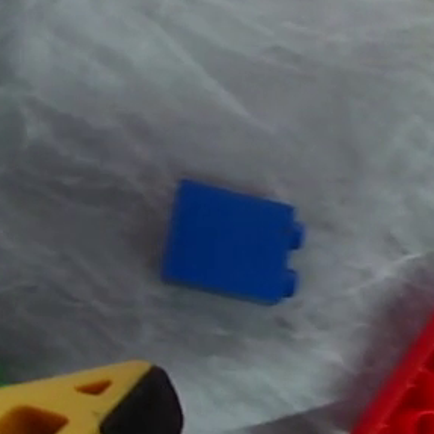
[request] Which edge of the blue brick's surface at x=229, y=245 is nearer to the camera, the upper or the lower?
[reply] Lower
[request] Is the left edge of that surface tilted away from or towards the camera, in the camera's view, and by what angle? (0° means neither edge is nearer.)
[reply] 7 degrees towards
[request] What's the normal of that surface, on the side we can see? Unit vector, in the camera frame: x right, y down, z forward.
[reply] (0.11, -0.24, -0.97)
